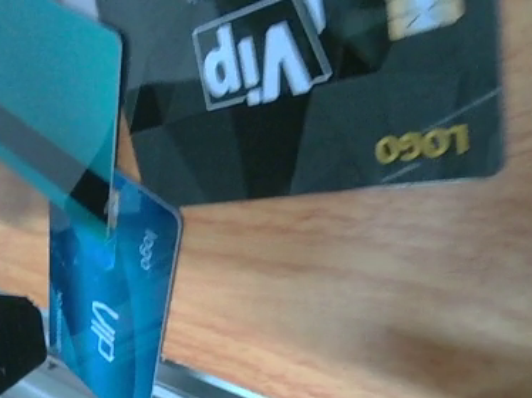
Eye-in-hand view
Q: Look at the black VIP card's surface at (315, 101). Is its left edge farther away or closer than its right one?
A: Farther away.
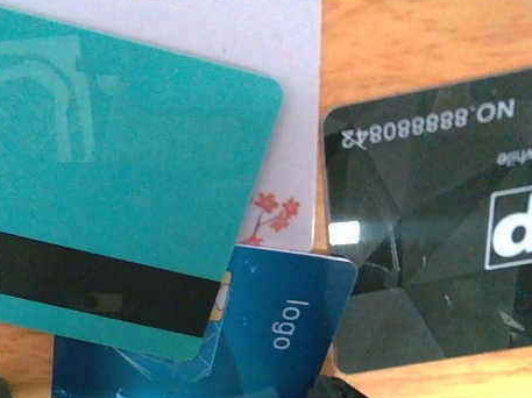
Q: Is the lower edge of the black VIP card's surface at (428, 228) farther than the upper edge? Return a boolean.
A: True
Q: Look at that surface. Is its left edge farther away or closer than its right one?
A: Closer.
